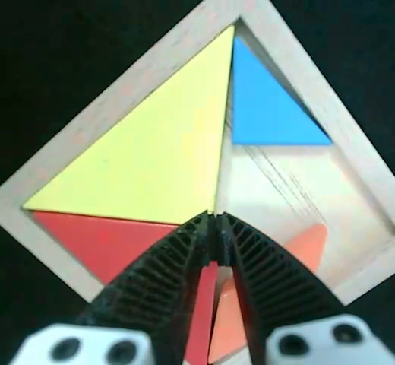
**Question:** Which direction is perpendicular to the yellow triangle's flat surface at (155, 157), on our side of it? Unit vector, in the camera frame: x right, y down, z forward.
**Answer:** [-0.09, 0.25, -0.96]

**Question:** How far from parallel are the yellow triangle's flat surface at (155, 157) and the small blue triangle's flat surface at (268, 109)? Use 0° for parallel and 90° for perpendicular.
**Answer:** 3 degrees

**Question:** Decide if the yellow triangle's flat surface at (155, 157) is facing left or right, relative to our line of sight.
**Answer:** Left

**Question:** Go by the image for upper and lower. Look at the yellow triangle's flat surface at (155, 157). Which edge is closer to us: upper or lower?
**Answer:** Upper

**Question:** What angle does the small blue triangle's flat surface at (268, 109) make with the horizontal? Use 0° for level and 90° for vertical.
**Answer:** 5 degrees

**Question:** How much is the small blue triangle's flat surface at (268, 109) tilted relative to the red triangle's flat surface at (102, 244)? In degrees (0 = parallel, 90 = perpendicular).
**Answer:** 4 degrees

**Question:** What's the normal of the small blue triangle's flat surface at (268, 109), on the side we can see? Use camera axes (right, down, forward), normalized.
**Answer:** [-0.09, 0.20, -0.98]

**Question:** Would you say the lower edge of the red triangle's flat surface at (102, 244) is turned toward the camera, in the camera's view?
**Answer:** Nope

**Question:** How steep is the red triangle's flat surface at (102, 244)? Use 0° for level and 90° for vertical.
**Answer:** 2 degrees

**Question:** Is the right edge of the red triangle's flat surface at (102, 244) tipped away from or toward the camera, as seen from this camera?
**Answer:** Toward

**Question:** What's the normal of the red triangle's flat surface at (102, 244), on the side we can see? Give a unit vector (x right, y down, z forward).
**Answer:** [-0.09, 0.27, -0.96]

